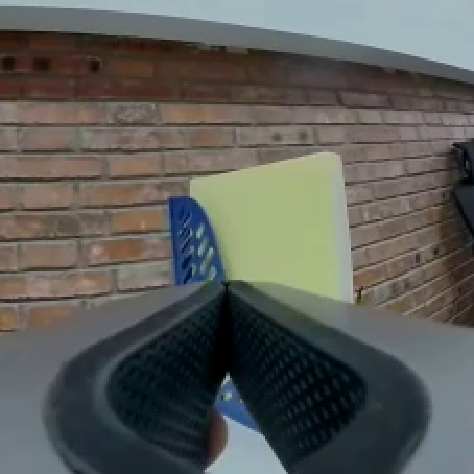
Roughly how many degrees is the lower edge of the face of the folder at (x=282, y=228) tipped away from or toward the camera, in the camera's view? Away from the camera by 6°
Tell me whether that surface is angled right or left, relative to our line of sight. Left
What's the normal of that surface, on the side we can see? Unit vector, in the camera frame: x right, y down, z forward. x=-0.77, y=0.07, z=-0.64
